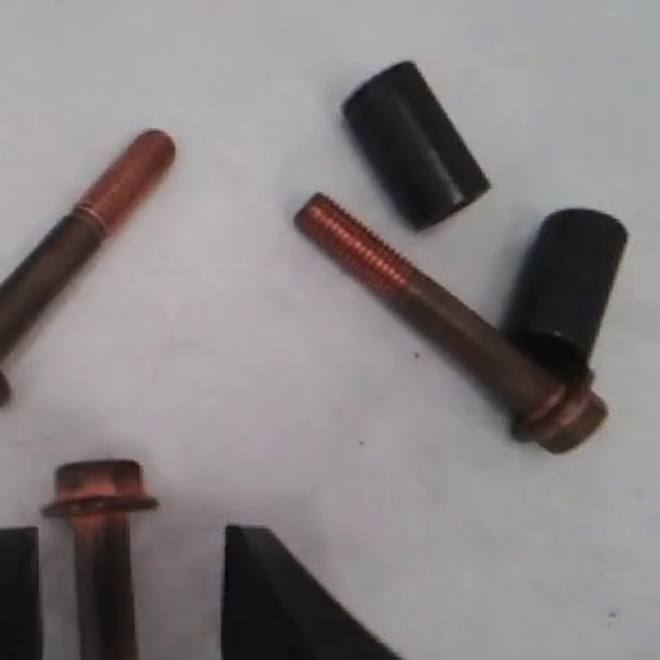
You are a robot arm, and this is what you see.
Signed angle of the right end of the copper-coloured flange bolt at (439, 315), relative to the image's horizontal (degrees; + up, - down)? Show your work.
Ends: right (587, 438); left (306, 204)
Result: -40

